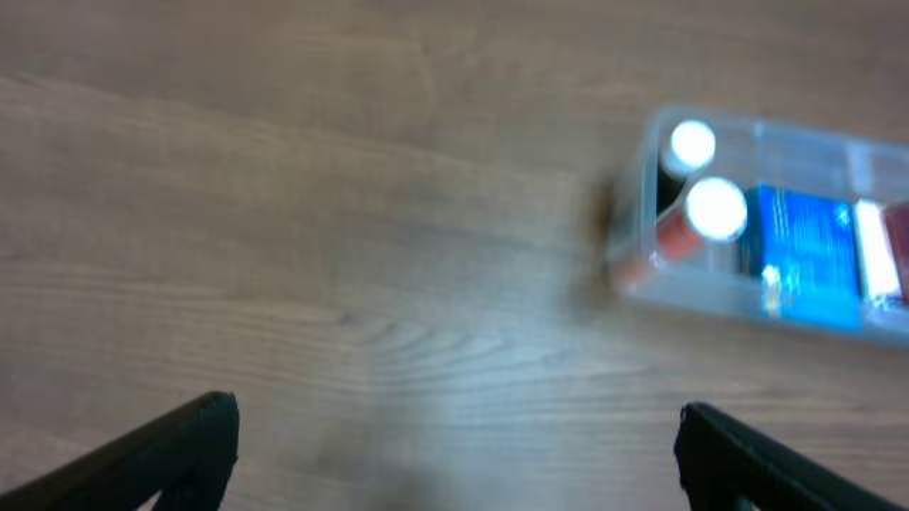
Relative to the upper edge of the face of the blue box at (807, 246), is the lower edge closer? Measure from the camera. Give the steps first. Normal (right, down, forward): (0.04, -0.34, -0.94)
Result: yes
